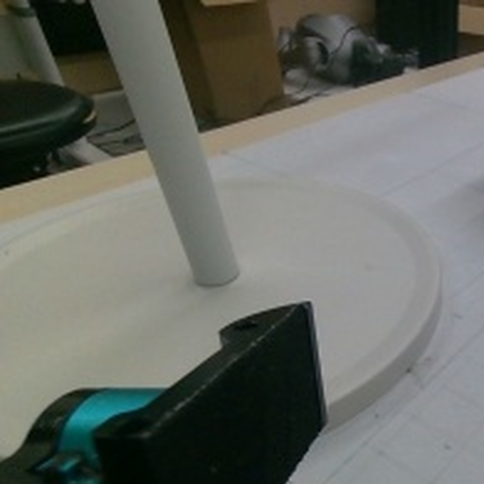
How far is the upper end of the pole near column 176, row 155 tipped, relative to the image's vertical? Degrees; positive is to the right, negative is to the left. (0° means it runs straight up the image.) -19
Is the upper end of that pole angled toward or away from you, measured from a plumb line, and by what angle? 4° away from me.
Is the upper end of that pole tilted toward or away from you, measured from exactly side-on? Toward me.
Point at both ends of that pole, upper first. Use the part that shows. column 123, row 0 and column 220, row 285
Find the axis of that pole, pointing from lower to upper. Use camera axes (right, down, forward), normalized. (-0.22, -0.88, -0.43)
